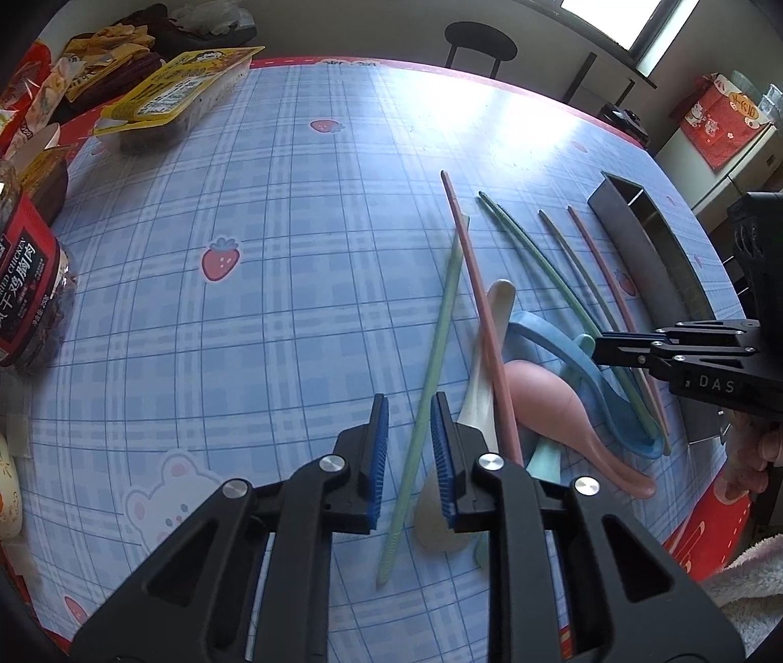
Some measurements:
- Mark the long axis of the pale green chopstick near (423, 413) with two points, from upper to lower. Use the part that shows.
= (460, 234) and (379, 587)
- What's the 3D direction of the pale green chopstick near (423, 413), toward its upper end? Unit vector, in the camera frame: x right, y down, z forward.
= [0.25, -0.87, 0.42]
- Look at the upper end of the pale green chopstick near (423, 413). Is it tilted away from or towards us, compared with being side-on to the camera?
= Away from us.
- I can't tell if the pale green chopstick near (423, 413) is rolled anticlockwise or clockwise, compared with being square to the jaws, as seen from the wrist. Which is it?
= Clockwise.
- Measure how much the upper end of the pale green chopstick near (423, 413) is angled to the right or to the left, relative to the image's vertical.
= To the right by 13°.
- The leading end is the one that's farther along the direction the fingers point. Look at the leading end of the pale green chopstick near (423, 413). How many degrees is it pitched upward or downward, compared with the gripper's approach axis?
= Upward by 48°.
